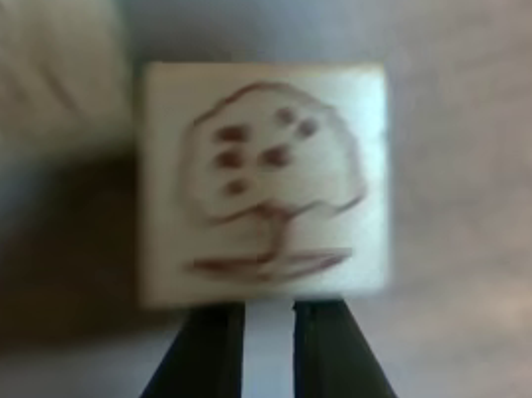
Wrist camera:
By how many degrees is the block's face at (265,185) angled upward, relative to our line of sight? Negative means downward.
-7
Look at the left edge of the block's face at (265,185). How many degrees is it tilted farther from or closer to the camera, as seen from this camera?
Closer to the camera by 5 deg.
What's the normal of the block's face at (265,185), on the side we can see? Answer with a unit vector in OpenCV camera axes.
[0.08, 0.14, -0.99]
